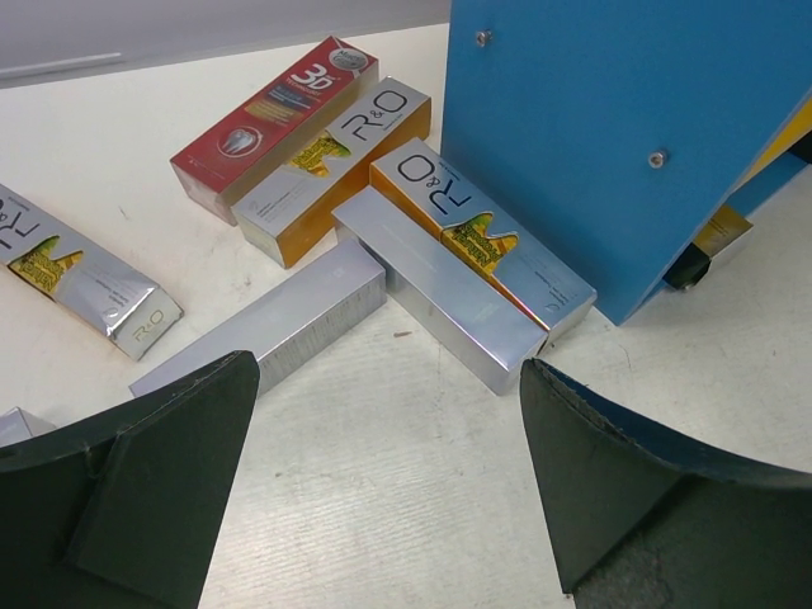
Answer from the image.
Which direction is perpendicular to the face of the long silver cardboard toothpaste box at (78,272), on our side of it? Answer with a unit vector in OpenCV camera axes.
[-0.02, -0.49, -0.87]
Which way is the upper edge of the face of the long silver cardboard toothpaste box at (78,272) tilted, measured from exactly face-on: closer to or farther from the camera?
Farther from the camera.
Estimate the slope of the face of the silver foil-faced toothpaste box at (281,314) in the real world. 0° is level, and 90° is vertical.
1°.
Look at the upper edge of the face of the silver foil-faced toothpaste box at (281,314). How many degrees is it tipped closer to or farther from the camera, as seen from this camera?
30° farther from the camera.
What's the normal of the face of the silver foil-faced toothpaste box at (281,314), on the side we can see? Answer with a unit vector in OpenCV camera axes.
[-0.02, -0.51, -0.86]
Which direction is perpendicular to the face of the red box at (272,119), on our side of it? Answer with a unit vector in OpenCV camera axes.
[0.00, -0.48, -0.87]
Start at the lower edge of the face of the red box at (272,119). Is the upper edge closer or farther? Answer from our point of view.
Farther.
